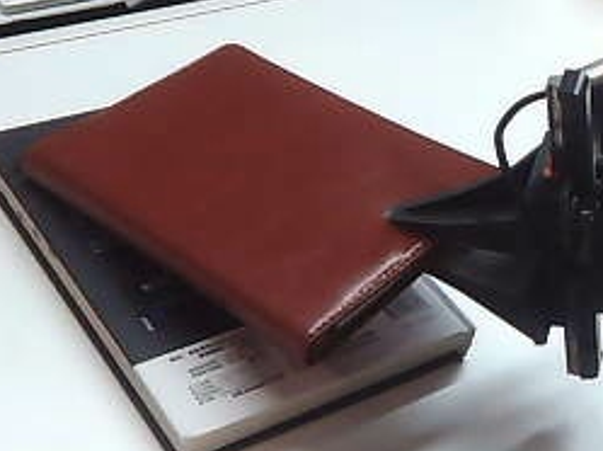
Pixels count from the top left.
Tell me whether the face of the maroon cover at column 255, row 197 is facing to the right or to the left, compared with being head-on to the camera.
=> left
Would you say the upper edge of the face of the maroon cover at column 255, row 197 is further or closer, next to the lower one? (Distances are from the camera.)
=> further
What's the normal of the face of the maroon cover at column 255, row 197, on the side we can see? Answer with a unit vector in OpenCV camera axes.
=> x=-0.07, y=-0.77, z=-0.63
